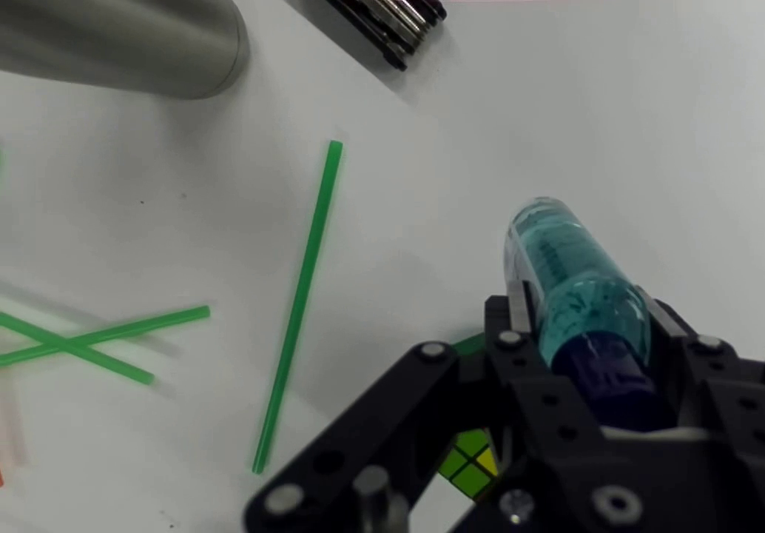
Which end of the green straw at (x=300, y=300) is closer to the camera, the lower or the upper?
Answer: upper
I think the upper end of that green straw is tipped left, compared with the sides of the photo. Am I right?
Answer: nope
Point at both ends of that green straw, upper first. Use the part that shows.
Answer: (x=338, y=141) and (x=258, y=473)
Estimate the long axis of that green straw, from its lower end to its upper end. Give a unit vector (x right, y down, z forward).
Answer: [0.26, -0.92, -0.29]
